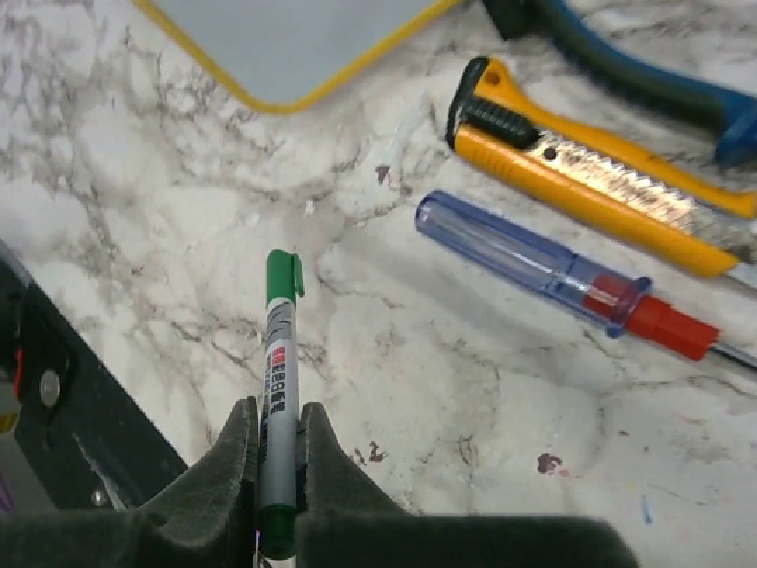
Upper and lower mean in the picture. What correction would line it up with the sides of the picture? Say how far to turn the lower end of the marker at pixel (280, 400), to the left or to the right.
0 deg.
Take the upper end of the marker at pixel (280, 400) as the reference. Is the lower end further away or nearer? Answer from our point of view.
Nearer.
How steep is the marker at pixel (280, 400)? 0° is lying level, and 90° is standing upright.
38 deg.
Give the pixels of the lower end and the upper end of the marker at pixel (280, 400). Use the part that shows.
(279, 558) and (280, 250)
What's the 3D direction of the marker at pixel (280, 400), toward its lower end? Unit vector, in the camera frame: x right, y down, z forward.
(0.15, 0.46, -0.88)
